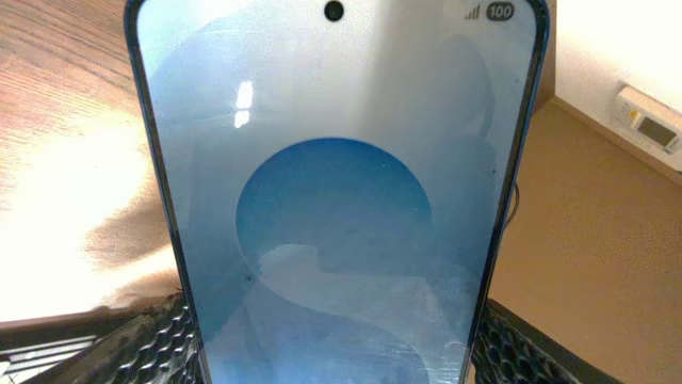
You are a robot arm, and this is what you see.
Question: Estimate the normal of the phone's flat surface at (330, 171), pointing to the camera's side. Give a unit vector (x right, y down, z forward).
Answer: [-0.03, 0.38, -0.92]

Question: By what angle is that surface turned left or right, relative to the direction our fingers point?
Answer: left by 2°

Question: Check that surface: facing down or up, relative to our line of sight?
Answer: down

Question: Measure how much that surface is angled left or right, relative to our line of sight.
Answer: left by 4°

